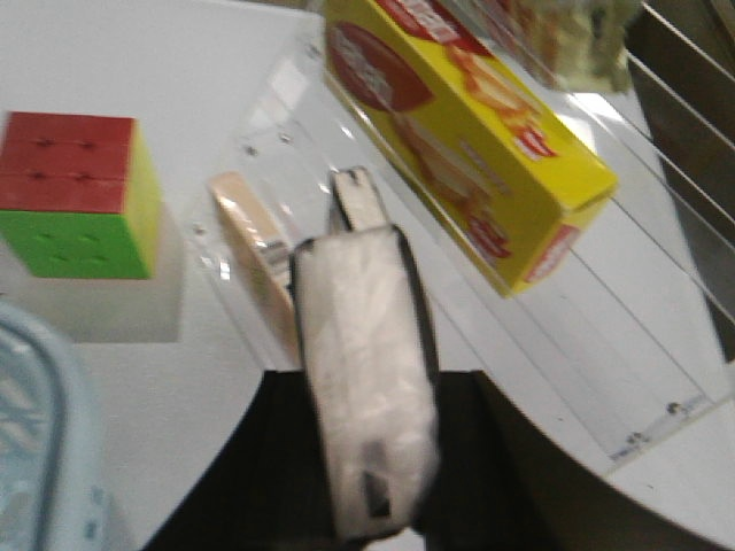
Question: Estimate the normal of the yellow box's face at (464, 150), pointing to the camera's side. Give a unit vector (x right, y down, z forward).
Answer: x=-0.81, y=0.45, z=-0.38

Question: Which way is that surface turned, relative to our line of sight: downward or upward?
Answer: downward

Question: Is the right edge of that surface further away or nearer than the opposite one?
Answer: nearer

